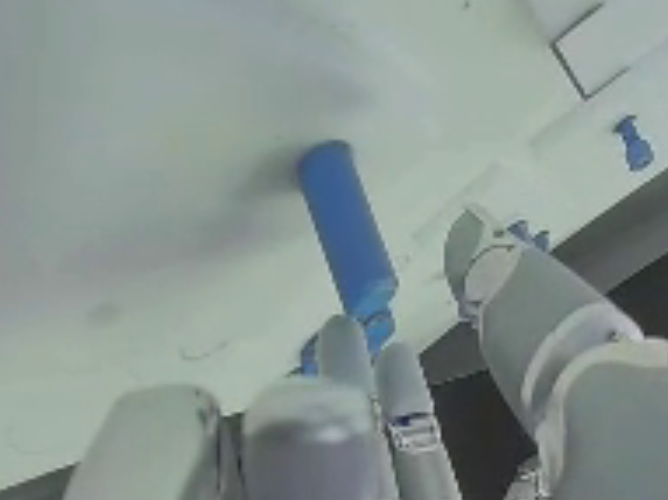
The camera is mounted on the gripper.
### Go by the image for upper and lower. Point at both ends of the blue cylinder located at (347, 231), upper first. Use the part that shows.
(317, 146) and (379, 313)

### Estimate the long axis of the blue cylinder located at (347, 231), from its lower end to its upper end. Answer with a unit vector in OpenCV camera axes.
(-0.36, -0.80, 0.48)

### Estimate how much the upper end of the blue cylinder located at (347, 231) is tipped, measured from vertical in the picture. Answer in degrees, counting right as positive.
-20

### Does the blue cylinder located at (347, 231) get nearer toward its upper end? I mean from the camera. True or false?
False

